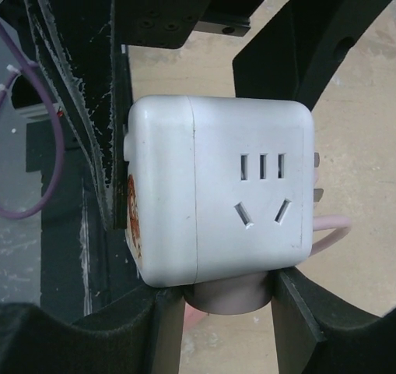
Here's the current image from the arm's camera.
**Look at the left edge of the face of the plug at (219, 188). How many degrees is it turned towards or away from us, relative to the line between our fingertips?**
Towards us by 23 degrees

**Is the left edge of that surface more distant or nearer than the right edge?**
Nearer

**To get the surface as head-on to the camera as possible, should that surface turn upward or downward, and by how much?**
Turn it upward by 5 degrees

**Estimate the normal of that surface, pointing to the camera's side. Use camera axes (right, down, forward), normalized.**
[0.30, 0.08, -0.95]

